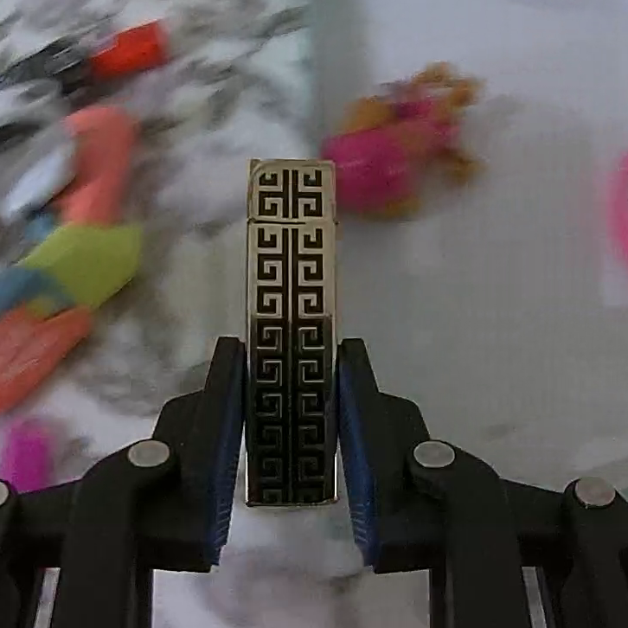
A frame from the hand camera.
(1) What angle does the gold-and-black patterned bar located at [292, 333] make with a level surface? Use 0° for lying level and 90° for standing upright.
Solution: 18°
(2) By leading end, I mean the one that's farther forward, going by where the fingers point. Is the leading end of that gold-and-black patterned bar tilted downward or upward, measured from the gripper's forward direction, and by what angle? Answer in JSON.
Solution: {"direction": "up", "degrees": 65}
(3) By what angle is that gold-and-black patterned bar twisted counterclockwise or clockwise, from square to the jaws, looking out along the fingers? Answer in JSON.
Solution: {"direction": "CW", "degrees": 1}
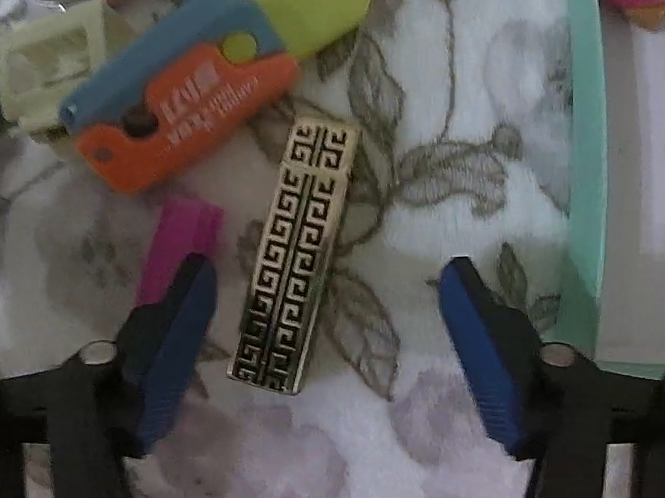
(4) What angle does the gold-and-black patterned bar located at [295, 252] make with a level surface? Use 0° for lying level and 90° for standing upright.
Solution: 0°
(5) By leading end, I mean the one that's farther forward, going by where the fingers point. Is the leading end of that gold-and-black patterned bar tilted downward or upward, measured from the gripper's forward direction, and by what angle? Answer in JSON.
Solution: {"direction": "up", "degrees": 61}
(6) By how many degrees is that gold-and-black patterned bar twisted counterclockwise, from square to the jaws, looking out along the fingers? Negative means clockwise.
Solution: -16
